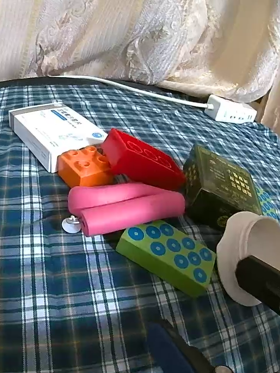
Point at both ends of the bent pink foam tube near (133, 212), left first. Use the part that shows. (80, 225) and (185, 200)
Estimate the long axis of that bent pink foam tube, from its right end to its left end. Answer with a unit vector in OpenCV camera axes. [-0.79, 0.15, -0.59]
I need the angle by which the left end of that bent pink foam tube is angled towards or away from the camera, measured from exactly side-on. 35 deg towards
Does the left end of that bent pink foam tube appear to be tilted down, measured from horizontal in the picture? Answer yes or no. yes
